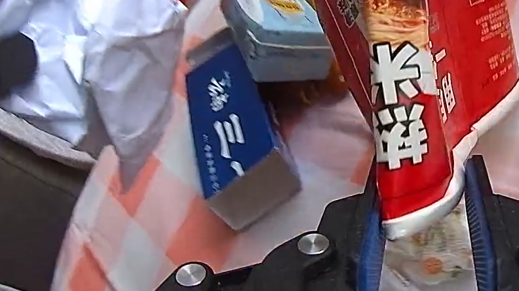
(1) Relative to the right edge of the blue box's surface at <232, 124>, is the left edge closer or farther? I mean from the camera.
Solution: Farther
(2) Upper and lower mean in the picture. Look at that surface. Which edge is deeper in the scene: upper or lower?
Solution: The upper edge
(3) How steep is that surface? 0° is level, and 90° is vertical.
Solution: 3°
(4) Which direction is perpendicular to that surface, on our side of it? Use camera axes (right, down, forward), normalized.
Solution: x=-0.57, y=-0.40, z=-0.72
